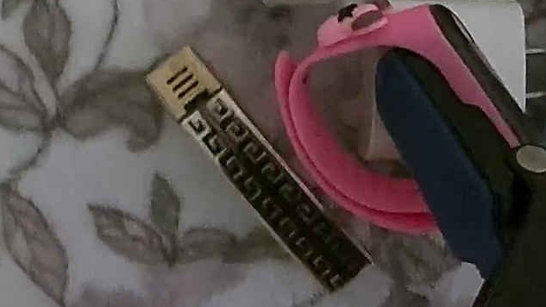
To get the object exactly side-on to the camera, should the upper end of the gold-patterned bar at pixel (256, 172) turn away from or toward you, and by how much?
turn it 2 degrees away from me
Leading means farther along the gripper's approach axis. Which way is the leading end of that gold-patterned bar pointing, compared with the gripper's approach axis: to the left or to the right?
left
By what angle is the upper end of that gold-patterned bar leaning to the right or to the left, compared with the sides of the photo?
39 degrees left
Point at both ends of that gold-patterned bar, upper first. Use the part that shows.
(166, 57) and (349, 281)
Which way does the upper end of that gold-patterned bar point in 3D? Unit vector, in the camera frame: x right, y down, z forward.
[-0.62, -0.78, -0.03]
